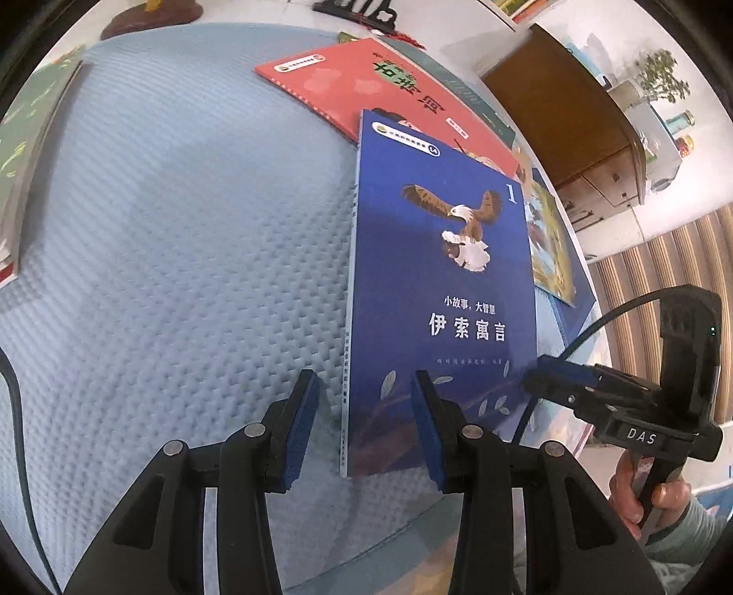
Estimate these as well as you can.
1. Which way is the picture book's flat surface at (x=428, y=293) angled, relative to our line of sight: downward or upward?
Up
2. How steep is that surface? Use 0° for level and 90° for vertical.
5 degrees
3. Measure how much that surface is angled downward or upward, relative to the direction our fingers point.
28 degrees up
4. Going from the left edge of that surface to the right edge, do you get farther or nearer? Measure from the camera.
Farther
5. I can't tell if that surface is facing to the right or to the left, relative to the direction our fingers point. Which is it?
Right
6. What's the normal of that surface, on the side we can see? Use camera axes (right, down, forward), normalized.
x=0.43, y=-0.21, z=-0.88
